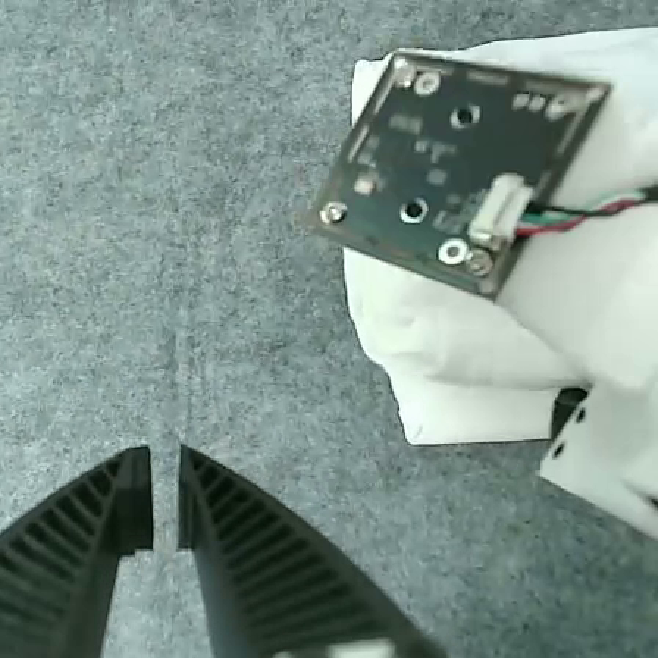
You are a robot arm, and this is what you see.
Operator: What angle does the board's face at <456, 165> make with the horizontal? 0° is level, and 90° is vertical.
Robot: 20 degrees
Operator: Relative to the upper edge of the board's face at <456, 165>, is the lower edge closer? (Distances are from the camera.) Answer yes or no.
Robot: Yes
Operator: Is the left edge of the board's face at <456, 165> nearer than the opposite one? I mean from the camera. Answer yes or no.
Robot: No
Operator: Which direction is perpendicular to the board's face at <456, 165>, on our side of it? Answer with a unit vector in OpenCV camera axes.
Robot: x=-0.31, y=-0.14, z=-0.94
